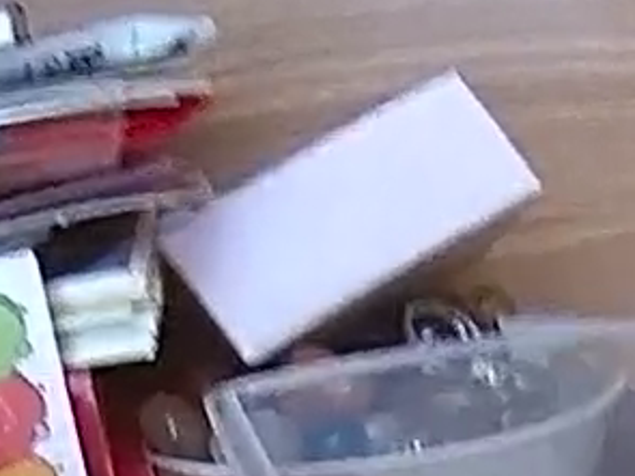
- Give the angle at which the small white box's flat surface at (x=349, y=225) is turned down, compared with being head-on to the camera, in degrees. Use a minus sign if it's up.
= -9
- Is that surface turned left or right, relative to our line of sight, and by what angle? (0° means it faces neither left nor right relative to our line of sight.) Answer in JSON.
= {"direction": "right", "degrees": 5}
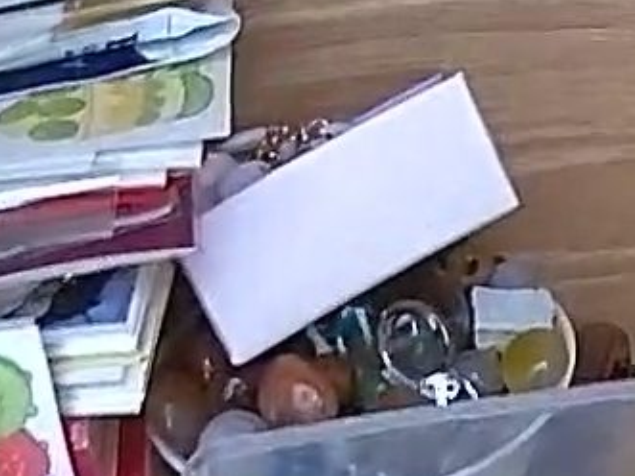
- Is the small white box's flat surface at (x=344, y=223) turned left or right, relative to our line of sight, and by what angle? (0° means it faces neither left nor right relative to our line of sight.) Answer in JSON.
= {"direction": "left", "degrees": 1}
